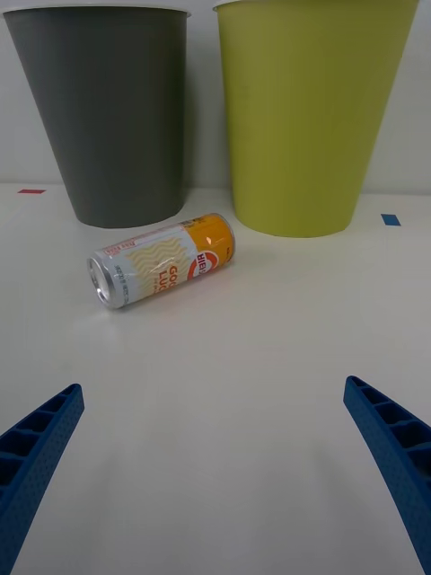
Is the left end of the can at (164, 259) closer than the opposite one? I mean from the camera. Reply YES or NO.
YES
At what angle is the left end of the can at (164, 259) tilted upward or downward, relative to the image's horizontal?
21 deg down.
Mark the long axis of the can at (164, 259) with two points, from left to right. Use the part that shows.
(93, 286) and (232, 232)
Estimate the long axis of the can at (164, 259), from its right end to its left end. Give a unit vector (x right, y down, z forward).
x=-0.81, y=0.37, z=-0.45
